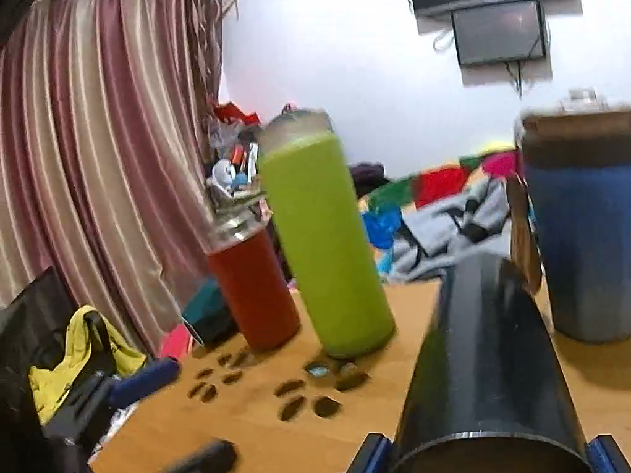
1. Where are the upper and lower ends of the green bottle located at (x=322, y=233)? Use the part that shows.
(x=291, y=111) and (x=364, y=354)
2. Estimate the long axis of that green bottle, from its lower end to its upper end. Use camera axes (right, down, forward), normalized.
x=-0.32, y=-0.93, z=-0.19
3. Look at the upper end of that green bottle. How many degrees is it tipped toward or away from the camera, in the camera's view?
Toward by 12°
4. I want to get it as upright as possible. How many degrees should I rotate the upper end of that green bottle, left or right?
Turn it left by 1°
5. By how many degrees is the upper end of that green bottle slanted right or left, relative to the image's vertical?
Left by 17°
